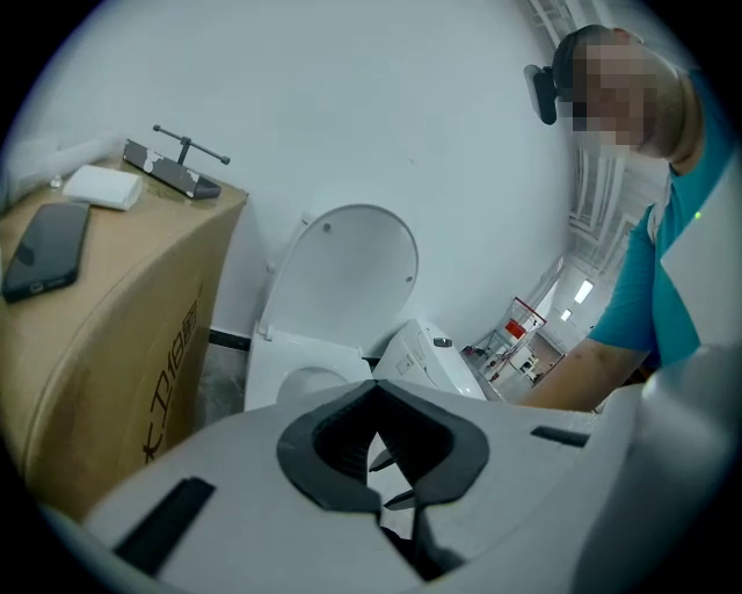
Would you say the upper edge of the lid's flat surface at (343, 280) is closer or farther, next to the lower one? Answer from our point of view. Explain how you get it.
Normal (right, down, forward): x=0.40, y=0.49, z=-0.77
Result: Closer.
